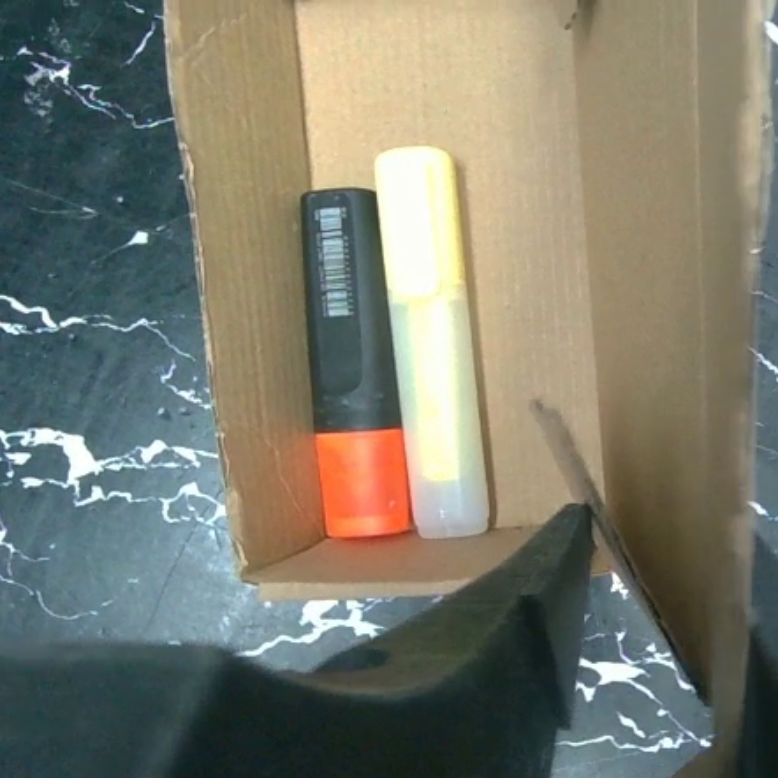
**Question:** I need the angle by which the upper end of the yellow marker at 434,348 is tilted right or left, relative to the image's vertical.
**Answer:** left by 6 degrees

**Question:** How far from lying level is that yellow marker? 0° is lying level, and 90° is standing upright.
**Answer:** 7 degrees

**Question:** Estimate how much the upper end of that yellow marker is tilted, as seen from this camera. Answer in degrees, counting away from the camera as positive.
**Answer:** 6

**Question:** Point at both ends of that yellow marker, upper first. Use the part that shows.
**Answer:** 415,148 and 453,537

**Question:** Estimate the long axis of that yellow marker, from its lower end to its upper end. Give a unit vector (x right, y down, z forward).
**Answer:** x=-0.09, y=-0.99, z=0.05

